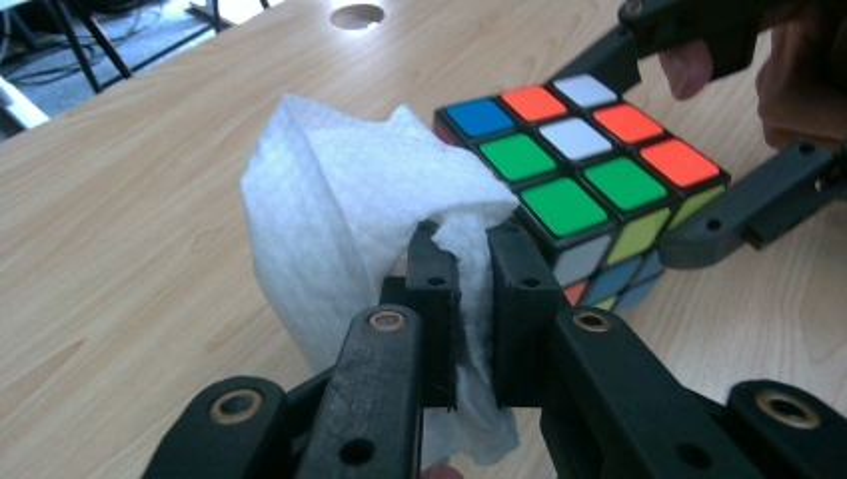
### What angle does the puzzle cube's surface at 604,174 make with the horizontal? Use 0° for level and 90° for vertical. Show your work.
Normal (right, down, forward): [-0.02, -0.62, -0.79]
Up: [-0.03, -0.60, -0.80]
Result: 1 deg

